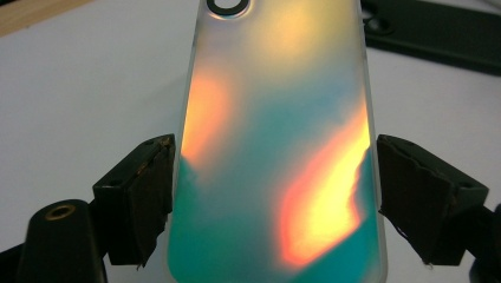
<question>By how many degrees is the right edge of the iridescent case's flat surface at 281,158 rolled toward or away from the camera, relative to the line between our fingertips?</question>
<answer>6 degrees toward</answer>
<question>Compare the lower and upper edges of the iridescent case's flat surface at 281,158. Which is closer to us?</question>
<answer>lower</answer>
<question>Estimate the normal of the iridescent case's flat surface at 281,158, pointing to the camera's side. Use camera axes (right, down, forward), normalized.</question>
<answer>[-0.10, -0.30, -0.95]</answer>
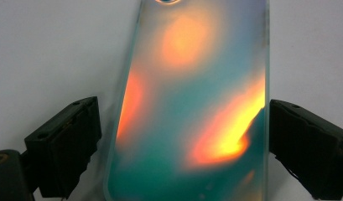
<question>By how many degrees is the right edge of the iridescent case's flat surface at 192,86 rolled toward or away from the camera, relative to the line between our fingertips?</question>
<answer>1 degree toward</answer>
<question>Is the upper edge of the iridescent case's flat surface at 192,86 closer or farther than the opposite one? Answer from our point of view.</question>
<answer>farther</answer>
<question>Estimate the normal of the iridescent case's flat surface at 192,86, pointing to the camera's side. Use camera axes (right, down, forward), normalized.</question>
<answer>[0.02, -0.24, -0.97]</answer>
